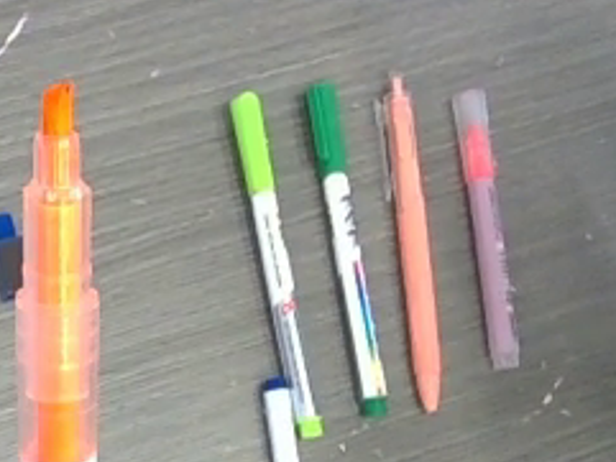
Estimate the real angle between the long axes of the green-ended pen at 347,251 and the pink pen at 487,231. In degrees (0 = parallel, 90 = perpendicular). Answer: 4°.
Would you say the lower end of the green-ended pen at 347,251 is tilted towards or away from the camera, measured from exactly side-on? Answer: Towards the camera.
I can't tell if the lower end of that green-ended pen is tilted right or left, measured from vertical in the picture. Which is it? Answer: Right.
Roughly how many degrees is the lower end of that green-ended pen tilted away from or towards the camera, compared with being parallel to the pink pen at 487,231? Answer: Away from the camera by 2°.
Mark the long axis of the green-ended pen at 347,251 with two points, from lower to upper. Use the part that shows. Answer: 376,415 and 318,83
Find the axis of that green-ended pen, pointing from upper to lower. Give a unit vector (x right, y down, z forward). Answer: [0.17, 0.95, -0.26]
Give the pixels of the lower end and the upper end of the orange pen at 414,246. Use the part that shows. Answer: 433,411 and 393,75
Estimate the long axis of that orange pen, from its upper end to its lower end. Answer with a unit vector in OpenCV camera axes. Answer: [0.11, 0.95, -0.30]
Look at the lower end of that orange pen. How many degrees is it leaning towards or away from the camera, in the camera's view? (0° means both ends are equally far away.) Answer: Towards the camera by 16°.
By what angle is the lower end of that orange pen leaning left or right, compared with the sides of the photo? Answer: Right by 7°.
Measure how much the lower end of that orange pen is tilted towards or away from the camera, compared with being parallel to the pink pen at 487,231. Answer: 0°.
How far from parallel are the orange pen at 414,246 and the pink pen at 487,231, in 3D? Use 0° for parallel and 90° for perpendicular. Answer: 1°.
